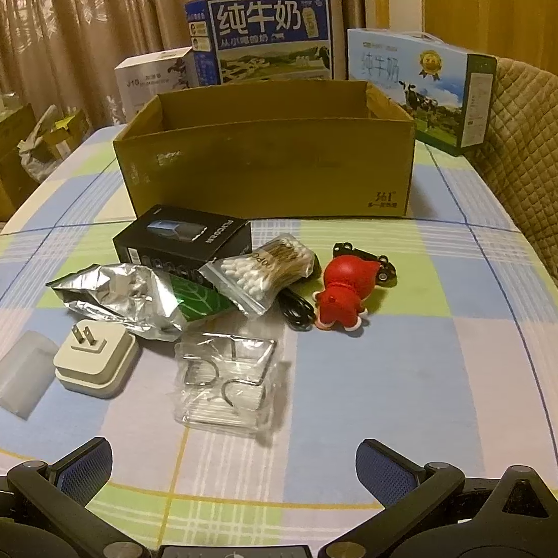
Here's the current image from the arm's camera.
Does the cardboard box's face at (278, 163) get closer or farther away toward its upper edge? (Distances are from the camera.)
closer
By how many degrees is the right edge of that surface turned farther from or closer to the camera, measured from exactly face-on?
farther from the camera by 3°
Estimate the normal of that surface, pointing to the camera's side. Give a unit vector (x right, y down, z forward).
x=0.03, y=0.68, z=-0.73
